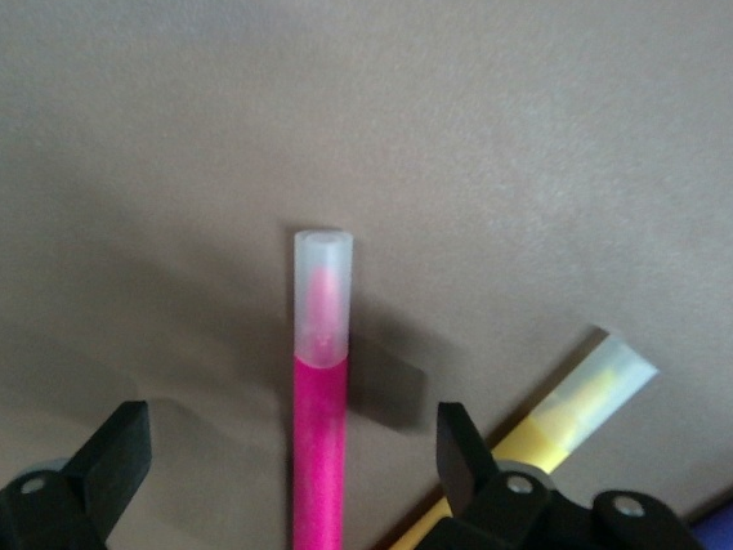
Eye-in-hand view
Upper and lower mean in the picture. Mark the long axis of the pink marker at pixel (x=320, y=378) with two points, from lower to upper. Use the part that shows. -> (x=316, y=549) and (x=324, y=230)
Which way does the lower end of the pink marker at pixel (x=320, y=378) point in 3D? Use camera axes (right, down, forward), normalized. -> [-0.05, 0.95, 0.30]
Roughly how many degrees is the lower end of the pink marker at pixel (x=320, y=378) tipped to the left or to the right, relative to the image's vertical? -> Left by 1 deg
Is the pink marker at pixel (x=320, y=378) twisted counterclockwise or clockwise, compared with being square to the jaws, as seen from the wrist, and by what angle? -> CW by 3 deg
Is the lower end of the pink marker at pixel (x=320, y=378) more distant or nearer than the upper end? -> More distant
